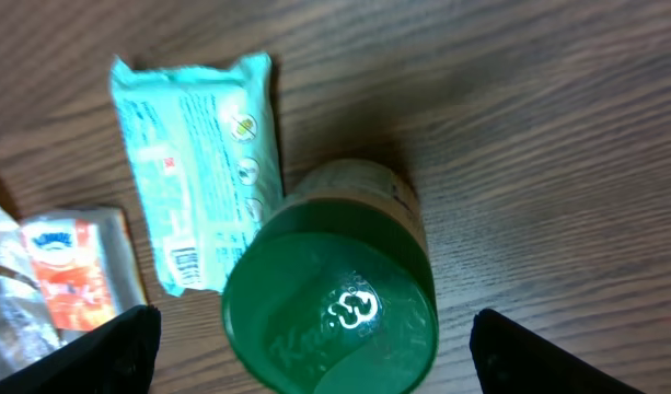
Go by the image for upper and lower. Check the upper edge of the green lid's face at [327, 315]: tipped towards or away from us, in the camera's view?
Towards us
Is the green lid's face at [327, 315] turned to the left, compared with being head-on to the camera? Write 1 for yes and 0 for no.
1
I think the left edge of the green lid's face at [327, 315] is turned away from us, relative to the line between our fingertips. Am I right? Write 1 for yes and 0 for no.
1
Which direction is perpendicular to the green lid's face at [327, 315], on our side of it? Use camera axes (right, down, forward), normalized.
(-0.19, 0.28, -0.94)
